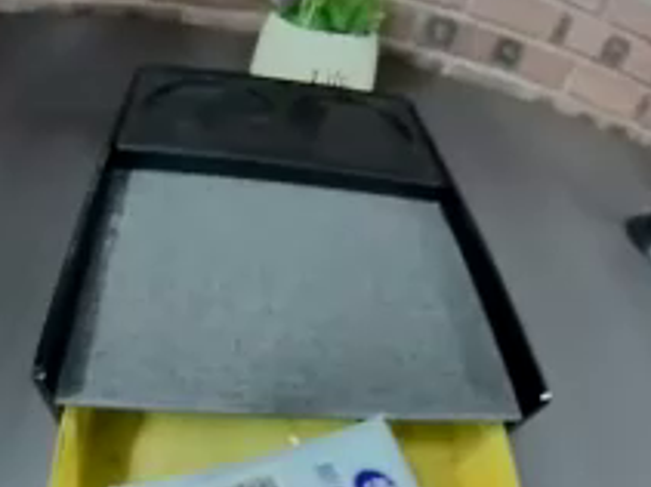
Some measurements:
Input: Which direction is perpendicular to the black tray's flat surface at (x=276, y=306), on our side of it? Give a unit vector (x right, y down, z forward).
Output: x=0.24, y=-0.71, z=-0.66
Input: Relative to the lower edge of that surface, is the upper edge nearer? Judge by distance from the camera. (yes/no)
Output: no
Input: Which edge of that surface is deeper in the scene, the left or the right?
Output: right
